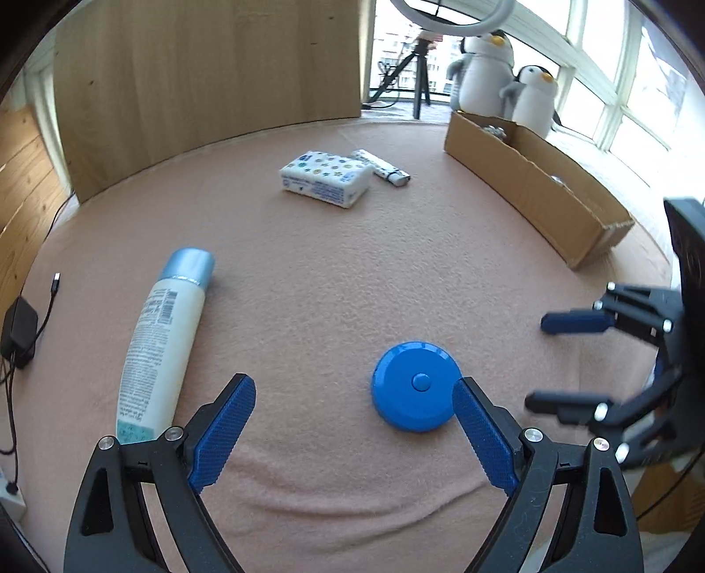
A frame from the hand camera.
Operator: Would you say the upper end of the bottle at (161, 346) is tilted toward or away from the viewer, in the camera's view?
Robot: away from the viewer
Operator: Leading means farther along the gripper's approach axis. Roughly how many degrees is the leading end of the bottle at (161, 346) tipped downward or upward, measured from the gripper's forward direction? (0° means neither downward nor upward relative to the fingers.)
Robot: upward by 42 deg
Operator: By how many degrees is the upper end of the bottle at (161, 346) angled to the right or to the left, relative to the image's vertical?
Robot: to the right by 15 deg
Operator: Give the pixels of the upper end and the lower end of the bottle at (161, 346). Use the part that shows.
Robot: (197, 246) and (143, 451)
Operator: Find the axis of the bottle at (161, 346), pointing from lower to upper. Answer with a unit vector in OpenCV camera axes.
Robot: [0.00, -0.82, 0.58]
